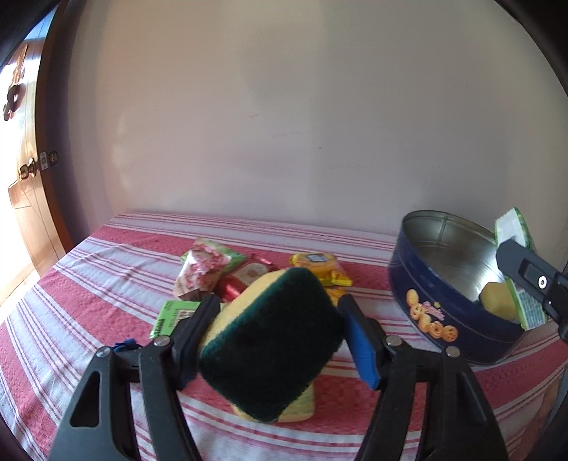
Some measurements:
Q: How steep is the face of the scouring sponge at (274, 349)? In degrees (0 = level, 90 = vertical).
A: 48 degrees.
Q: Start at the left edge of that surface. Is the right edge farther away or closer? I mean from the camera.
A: Farther away.
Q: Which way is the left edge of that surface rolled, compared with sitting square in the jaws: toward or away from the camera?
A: Toward the camera.
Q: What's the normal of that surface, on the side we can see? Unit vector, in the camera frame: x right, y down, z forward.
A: (0.44, -0.29, -0.85)
